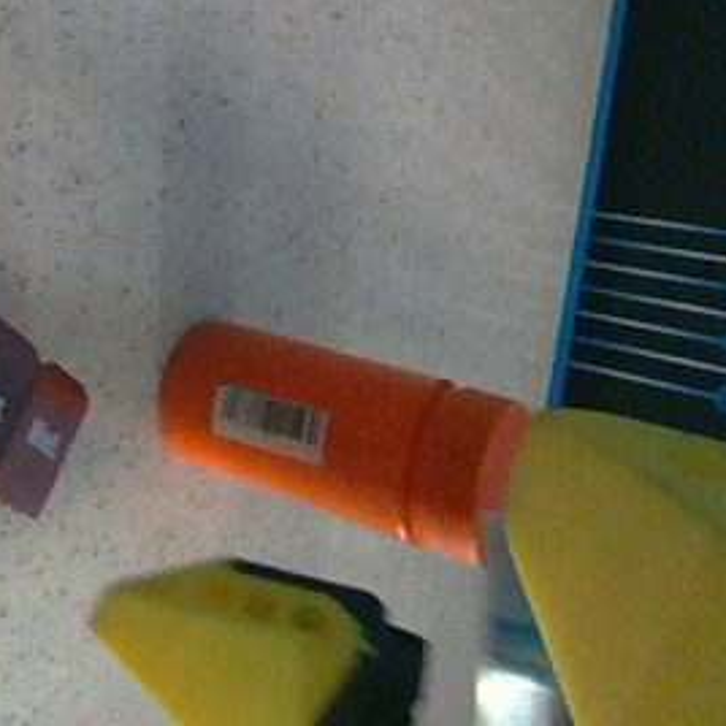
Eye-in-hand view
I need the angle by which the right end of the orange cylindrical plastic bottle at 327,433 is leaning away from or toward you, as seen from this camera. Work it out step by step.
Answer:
Ends: right 511,499; left 164,374
Axis, left to right (right, down, forward): [0.89, 0.24, -0.39]
Result: 24 degrees toward
